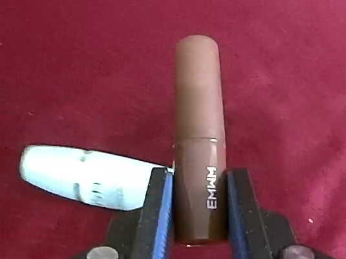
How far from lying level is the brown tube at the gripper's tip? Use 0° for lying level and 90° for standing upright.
2 degrees

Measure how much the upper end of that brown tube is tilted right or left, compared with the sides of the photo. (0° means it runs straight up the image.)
2 degrees left

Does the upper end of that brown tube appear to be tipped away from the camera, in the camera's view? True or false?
True

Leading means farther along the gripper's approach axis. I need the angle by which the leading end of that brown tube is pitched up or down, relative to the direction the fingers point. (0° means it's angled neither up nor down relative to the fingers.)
41 degrees up

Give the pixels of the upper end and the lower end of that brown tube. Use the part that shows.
(x=197, y=35) and (x=203, y=243)

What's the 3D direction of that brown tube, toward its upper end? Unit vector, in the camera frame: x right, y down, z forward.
(0.01, -0.89, 0.45)

